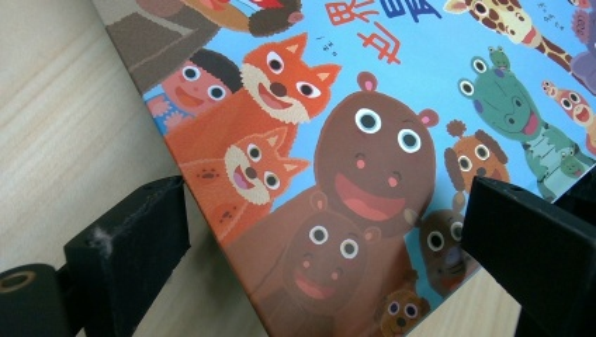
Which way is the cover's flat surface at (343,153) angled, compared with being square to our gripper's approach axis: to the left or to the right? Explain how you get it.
Normal (right, down, forward): (0.28, -0.23, -0.93)
Fingers: (0.00, -0.32, 0.95)
Result: Right
